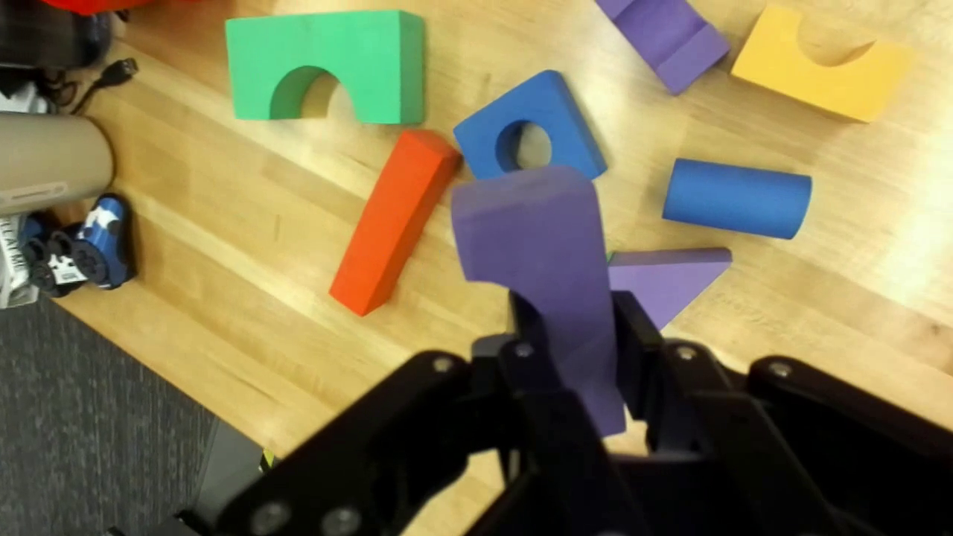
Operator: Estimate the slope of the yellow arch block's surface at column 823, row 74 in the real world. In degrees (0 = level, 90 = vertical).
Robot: 7 deg.
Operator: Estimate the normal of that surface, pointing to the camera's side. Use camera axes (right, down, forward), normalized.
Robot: x=-0.29, y=0.19, z=-0.94
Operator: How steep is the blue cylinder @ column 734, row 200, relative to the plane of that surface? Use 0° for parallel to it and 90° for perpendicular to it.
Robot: 3 deg.
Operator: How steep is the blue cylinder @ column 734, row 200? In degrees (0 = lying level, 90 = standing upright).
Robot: 1 deg.
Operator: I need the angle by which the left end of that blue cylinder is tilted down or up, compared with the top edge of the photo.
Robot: Up by 9 deg.
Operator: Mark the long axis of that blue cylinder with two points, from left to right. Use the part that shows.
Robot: column 667, row 190 and column 806, row 211
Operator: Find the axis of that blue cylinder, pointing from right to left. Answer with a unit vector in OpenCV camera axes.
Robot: x=-0.93, y=-0.21, z=0.30
